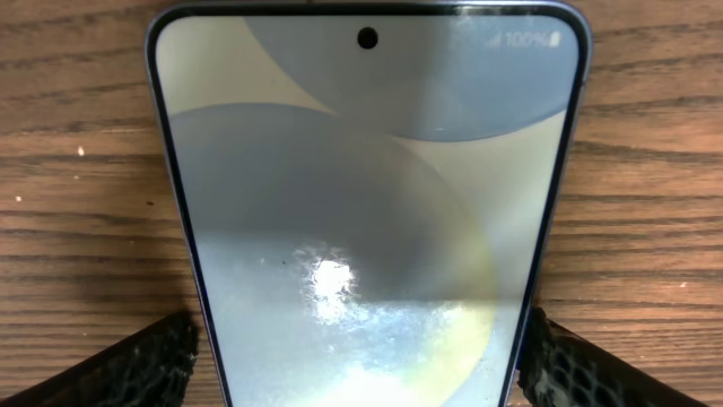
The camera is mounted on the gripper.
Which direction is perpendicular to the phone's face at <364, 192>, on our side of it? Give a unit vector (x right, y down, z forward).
x=0.02, y=0.41, z=-0.91
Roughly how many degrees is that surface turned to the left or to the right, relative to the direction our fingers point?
1° right
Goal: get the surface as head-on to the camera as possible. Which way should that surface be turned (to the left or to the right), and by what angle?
Turn it 1° left
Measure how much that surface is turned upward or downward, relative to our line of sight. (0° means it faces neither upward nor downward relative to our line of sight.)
22° down
